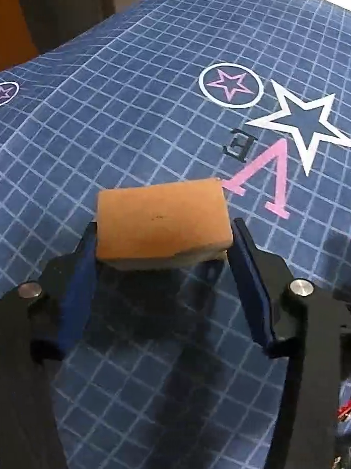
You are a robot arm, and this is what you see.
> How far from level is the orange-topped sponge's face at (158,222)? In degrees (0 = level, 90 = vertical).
1 deg.
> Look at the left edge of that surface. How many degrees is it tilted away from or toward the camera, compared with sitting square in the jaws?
3 deg away.
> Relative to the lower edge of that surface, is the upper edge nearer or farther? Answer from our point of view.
Farther.
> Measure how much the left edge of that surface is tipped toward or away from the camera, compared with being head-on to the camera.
4 deg away.
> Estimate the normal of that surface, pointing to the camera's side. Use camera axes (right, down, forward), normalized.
[-0.02, -0.35, -0.93]
